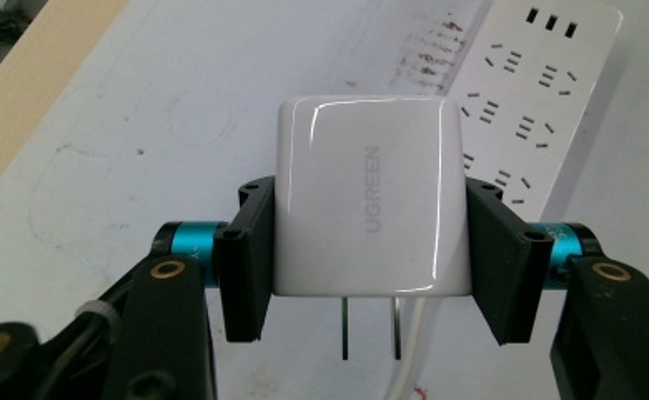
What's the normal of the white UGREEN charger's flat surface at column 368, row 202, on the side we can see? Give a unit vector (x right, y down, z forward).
x=-0.04, y=-0.16, z=-0.99
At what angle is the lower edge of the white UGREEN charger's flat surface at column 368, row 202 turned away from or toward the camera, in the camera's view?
9 degrees toward.
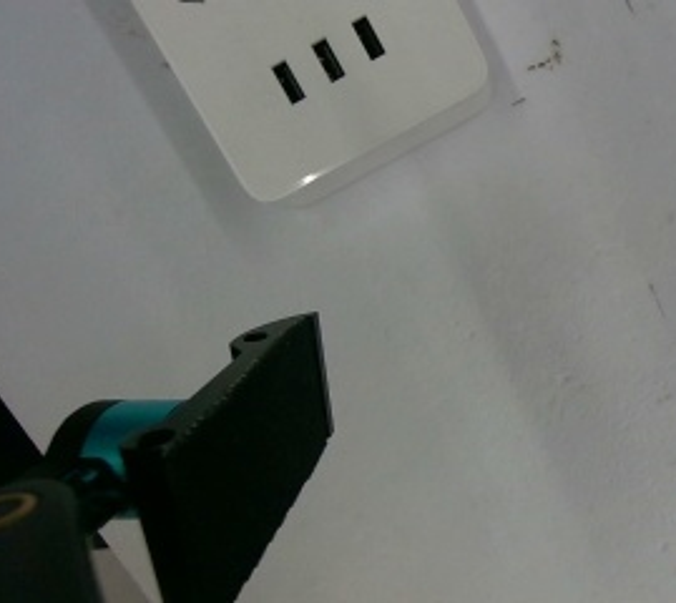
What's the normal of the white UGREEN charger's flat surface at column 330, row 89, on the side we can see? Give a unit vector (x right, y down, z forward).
x=-0.27, y=0.13, z=-0.96
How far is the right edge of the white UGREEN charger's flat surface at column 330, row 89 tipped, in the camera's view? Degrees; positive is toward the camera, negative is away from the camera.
16
